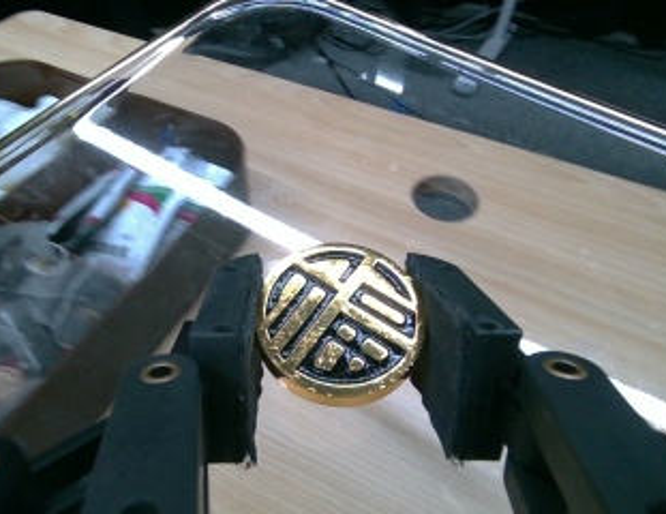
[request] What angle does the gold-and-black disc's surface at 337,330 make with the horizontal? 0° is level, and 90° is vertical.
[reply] 8°
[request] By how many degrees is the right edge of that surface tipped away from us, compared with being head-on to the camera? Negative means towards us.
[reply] 2
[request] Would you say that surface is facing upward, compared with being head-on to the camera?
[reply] Yes
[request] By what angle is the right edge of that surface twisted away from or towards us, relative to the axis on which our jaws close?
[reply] 4° towards
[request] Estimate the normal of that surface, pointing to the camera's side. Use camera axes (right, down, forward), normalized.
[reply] x=0.02, y=-0.51, z=-0.86
